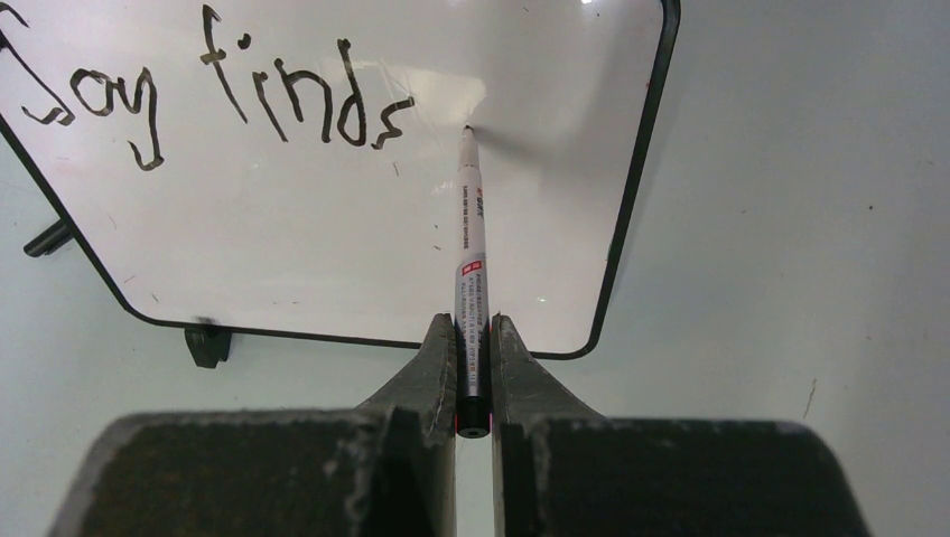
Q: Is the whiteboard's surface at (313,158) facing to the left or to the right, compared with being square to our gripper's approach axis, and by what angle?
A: 5° left
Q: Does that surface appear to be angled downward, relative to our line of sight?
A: yes
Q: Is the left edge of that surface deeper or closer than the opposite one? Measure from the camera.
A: deeper
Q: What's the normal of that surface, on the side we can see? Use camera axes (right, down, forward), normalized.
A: [-0.09, 0.64, -0.76]
